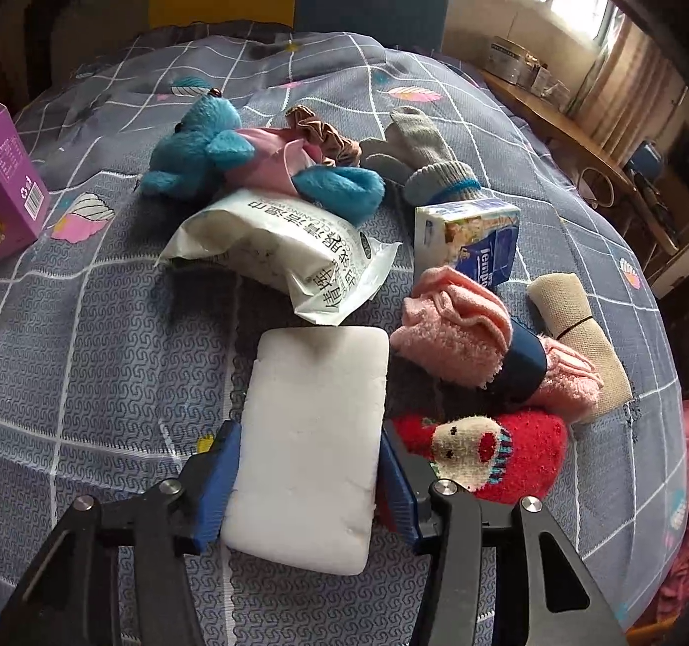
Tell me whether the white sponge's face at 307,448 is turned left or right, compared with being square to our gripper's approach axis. left
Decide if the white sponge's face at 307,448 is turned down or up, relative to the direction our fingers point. up
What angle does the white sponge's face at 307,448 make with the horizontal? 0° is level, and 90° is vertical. 19°
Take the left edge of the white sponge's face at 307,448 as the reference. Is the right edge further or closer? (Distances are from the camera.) closer
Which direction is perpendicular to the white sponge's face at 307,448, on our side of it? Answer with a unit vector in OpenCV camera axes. (-0.15, -0.47, -0.87)
